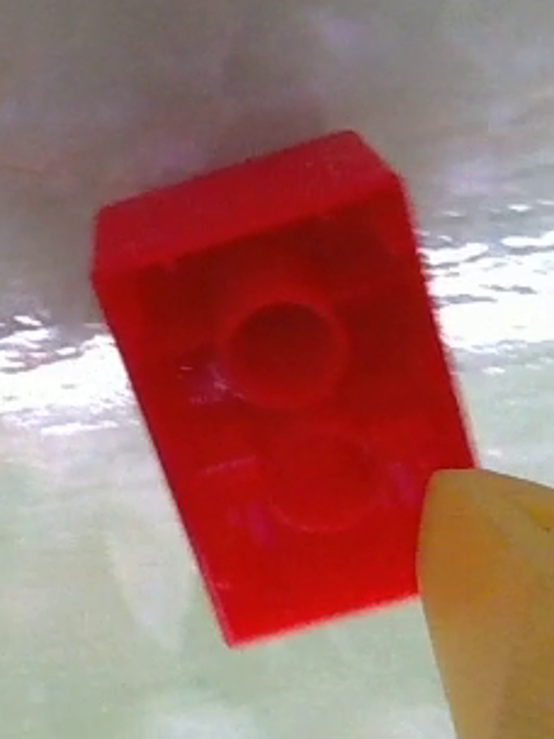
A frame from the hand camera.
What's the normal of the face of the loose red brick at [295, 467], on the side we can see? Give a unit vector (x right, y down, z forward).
x=0.12, y=0.43, z=-0.89
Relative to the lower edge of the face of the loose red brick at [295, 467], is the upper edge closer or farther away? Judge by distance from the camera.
Closer
